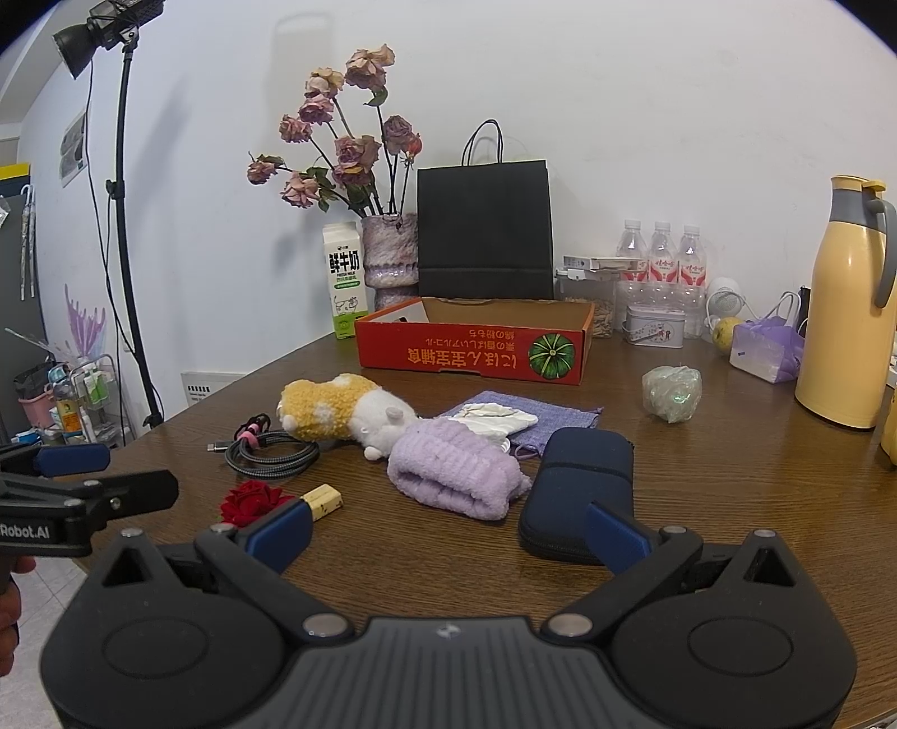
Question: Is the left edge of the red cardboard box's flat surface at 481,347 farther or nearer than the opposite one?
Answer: farther

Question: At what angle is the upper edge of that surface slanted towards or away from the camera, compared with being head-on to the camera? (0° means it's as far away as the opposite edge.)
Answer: towards the camera by 18 degrees

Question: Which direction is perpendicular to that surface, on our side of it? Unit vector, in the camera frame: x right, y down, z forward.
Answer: x=-0.37, y=0.33, z=-0.87

